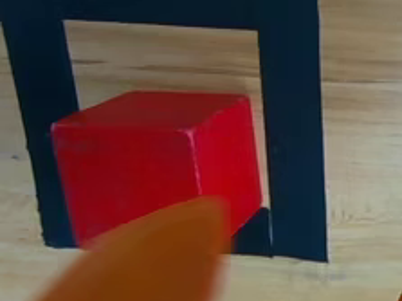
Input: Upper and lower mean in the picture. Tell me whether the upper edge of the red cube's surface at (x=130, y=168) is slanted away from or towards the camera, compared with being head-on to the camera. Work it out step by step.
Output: Normal (right, down, forward): [-0.43, 0.33, -0.84]
Result: Towards
